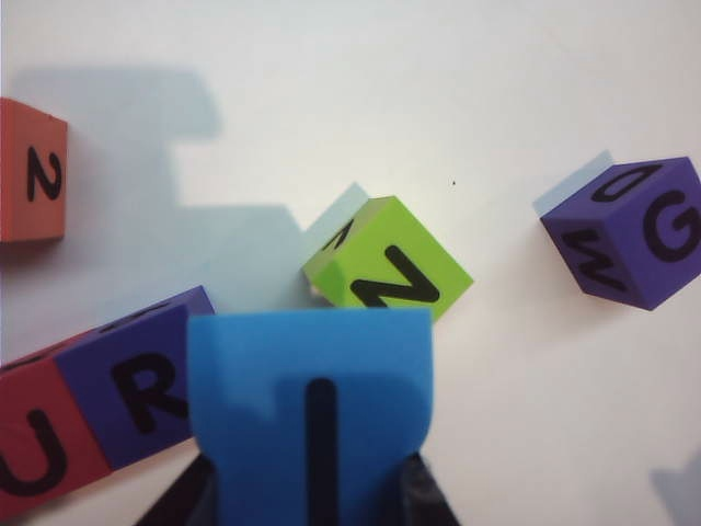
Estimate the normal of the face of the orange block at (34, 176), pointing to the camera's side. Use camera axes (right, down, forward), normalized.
(0.99, 0.05, 0.15)
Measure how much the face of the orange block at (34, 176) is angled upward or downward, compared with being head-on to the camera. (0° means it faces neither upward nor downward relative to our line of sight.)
5 degrees down
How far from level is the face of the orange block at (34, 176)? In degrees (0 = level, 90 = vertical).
89 degrees
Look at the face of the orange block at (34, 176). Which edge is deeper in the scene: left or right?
Right
